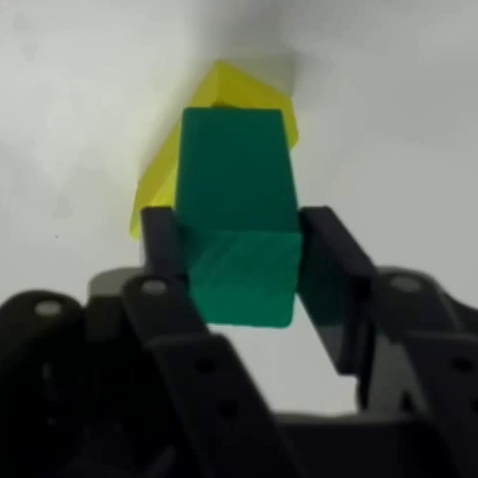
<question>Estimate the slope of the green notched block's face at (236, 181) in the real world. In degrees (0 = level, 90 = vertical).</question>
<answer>88 degrees</answer>
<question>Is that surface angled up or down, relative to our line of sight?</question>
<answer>up</answer>
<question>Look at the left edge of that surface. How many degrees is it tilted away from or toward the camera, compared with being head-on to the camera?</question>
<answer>4 degrees toward</answer>
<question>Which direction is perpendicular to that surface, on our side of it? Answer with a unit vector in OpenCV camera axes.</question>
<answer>x=0.05, y=-0.78, z=-0.63</answer>
